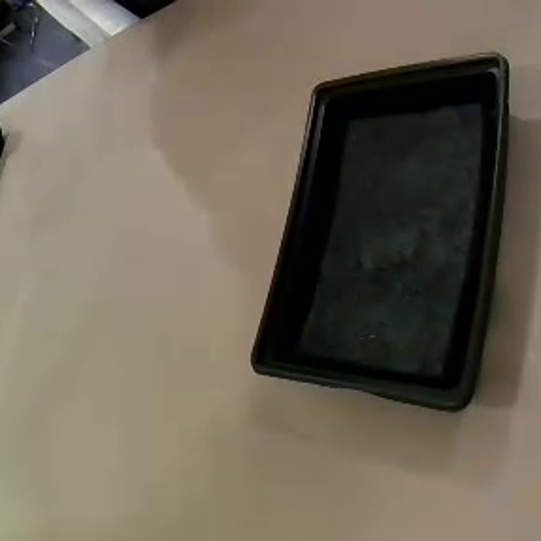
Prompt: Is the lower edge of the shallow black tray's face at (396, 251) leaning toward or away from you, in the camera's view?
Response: Toward.

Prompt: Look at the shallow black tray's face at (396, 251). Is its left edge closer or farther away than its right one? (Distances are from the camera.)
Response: Farther away.

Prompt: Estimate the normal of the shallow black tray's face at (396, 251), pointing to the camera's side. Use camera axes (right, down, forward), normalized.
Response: x=-0.63, y=-0.41, z=-0.66

